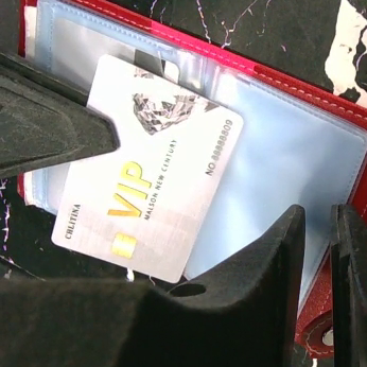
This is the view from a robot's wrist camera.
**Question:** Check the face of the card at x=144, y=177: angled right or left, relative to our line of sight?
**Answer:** Left

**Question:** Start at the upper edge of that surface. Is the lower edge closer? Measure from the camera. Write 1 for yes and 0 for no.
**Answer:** 0

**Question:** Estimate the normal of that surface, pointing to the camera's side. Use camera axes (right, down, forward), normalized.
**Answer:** x=-0.43, y=0.40, z=-0.81

